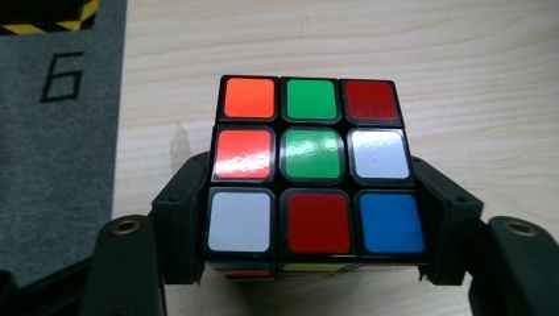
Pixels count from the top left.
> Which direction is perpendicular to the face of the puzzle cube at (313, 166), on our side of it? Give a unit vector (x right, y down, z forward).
x=0.04, y=-0.44, z=-0.90
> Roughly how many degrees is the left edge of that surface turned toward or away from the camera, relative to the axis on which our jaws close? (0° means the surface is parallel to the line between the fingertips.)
2 degrees toward the camera
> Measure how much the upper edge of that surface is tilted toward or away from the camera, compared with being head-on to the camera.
25 degrees away from the camera
